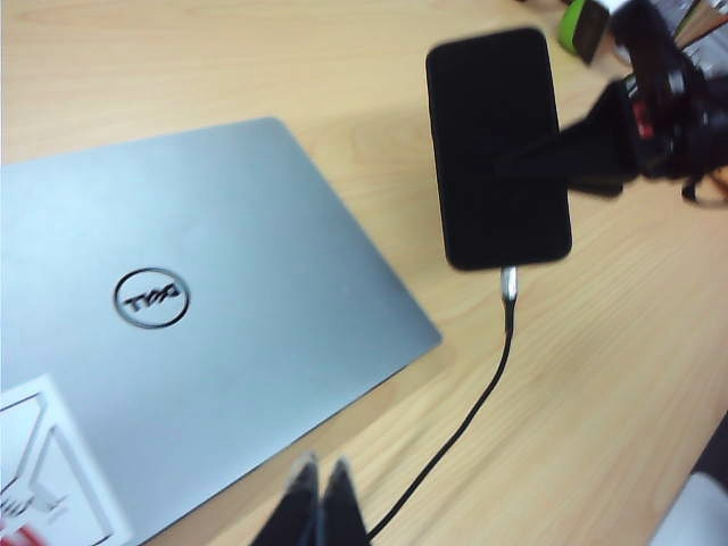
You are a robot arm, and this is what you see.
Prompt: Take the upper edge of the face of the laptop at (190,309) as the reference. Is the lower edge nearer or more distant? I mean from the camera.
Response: nearer

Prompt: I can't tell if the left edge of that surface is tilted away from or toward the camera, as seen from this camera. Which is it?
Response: toward

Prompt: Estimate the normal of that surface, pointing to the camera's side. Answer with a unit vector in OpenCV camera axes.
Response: x=0.39, y=-0.52, z=-0.76

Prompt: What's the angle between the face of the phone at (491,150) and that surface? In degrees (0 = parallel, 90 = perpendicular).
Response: 47 degrees

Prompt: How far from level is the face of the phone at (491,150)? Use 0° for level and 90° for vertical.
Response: 49 degrees

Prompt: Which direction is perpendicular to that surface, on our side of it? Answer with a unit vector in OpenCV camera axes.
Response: x=-0.22, y=-0.05, z=-0.97

